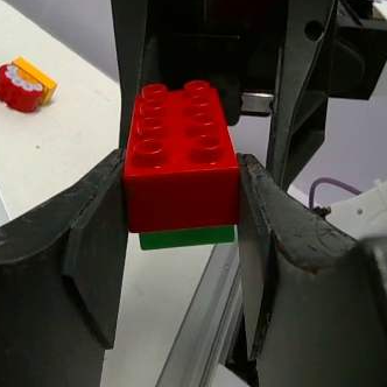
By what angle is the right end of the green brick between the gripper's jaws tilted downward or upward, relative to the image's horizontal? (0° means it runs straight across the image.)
5 degrees up.
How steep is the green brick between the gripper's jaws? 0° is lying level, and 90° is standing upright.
36 degrees.
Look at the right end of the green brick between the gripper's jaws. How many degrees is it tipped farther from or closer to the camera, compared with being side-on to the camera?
3 degrees closer.
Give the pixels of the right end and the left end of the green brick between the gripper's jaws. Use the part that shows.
(234, 234) and (140, 241)
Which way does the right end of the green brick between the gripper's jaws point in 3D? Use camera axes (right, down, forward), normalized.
(1.00, -0.08, -0.03)
